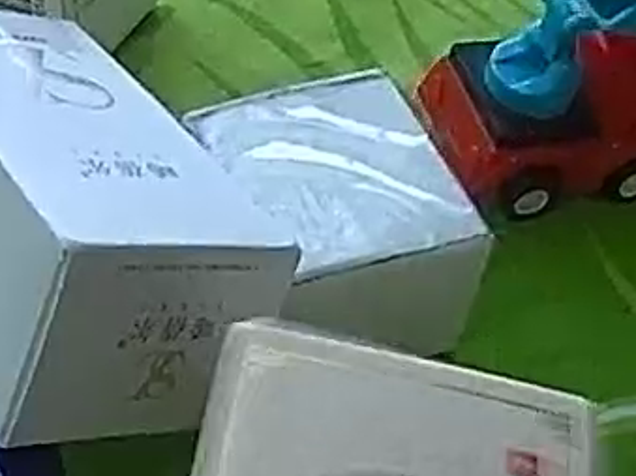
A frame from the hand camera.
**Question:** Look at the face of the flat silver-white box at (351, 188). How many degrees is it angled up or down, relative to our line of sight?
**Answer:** Up by 44°.

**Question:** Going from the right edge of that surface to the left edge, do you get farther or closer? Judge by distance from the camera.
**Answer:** Closer.

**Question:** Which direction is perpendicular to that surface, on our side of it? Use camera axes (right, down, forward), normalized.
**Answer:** (0.13, -0.66, -0.74)

